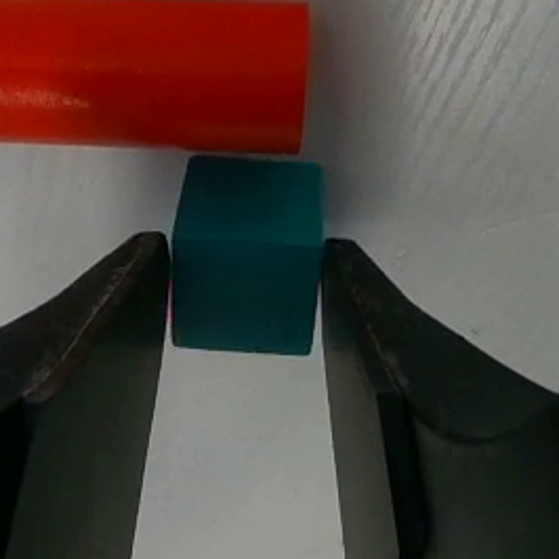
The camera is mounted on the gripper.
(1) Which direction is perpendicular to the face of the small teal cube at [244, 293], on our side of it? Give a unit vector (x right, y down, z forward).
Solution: (0.01, 0.66, -0.75)
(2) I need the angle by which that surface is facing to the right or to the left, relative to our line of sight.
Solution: Left by 2°.
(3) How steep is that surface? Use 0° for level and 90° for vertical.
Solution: 2°.
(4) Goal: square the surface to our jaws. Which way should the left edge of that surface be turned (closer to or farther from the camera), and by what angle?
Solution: Turn it farther from the camera by 1°.
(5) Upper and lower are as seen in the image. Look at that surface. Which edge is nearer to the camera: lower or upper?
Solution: Upper.
